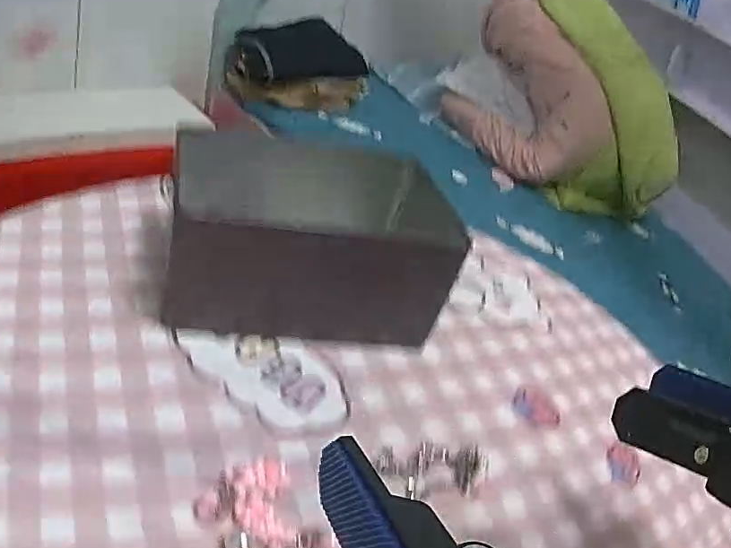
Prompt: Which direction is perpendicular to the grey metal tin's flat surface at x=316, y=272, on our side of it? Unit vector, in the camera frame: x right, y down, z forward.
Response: [0.24, 0.61, -0.75]

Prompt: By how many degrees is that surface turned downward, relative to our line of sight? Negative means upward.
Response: 38

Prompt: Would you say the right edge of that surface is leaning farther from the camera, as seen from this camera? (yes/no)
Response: Yes

